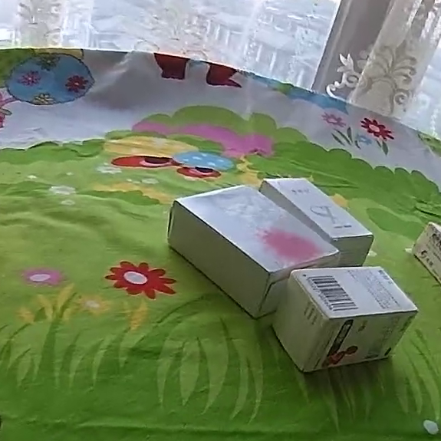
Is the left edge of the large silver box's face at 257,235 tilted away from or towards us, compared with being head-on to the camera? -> Towards.
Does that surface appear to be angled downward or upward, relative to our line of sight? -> Up.
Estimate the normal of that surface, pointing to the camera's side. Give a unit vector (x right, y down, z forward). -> x=0.21, y=-0.84, z=-0.49
